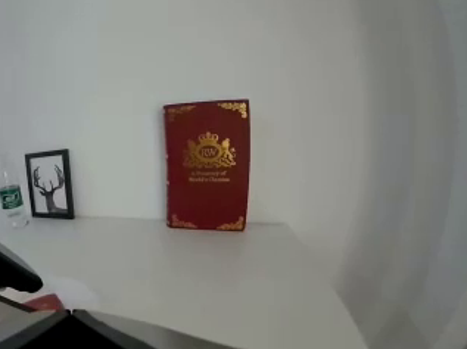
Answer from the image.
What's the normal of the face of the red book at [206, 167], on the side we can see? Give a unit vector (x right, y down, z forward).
(0.14, 0.17, -0.98)

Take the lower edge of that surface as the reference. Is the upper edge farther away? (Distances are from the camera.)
No

